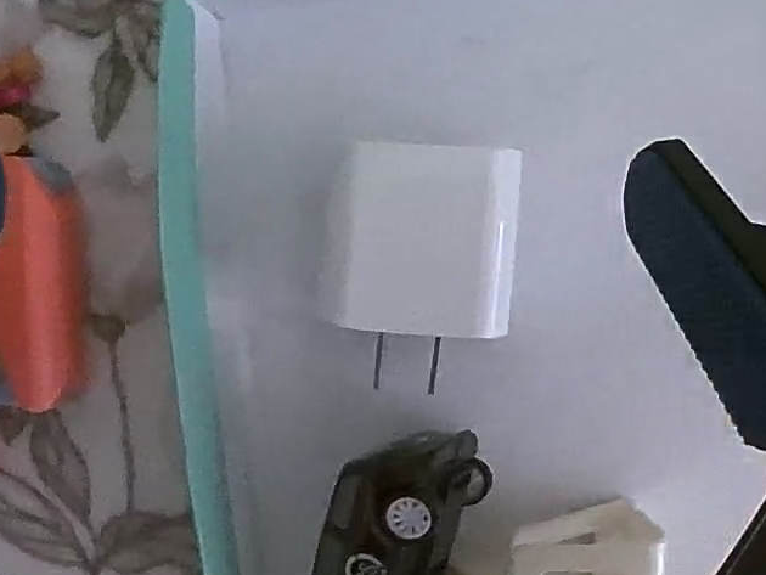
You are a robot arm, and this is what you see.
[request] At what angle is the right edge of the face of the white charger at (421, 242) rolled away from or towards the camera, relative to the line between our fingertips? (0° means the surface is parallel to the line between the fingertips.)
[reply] Towards by 11°.
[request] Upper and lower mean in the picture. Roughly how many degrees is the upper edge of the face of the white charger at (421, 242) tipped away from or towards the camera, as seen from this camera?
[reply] Towards by 1°.
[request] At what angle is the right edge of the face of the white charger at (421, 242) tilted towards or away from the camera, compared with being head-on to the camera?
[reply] Towards by 2°.
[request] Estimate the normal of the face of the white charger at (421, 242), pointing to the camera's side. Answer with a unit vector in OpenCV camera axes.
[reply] [-0.09, 0.08, -0.99]
